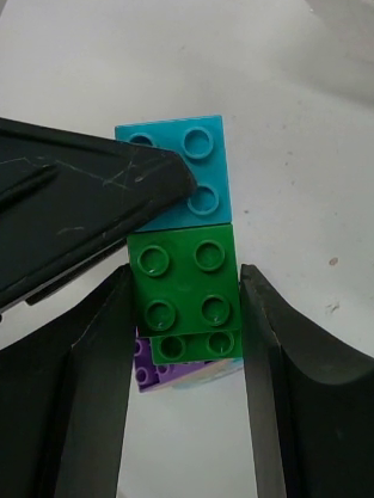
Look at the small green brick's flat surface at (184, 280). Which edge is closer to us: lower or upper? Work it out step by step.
Normal (right, down, forward): x=-0.05, y=0.17, z=-0.98
Result: the upper edge
